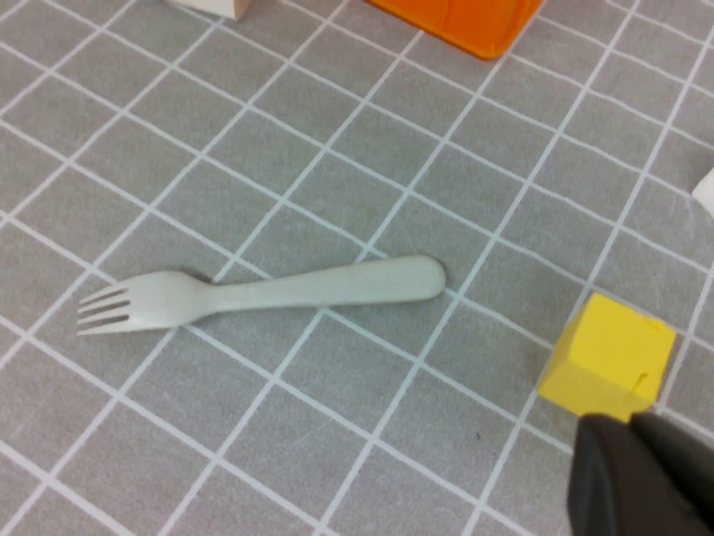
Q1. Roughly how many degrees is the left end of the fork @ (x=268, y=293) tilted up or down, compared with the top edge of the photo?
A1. 5 deg down.

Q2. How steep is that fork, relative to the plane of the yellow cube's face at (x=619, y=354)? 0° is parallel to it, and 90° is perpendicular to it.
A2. 2 deg.

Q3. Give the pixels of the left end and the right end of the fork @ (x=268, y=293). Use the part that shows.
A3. (x=76, y=311) and (x=444, y=276)

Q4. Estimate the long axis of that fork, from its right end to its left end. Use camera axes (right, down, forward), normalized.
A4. x=-0.97, y=0.09, z=-0.21

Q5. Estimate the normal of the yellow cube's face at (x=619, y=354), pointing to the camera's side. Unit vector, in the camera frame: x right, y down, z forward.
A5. x=0.11, y=-0.49, z=-0.86

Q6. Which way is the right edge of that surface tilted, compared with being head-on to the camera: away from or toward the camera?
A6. Away from the camera.

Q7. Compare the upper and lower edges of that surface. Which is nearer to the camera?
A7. The lower edge.

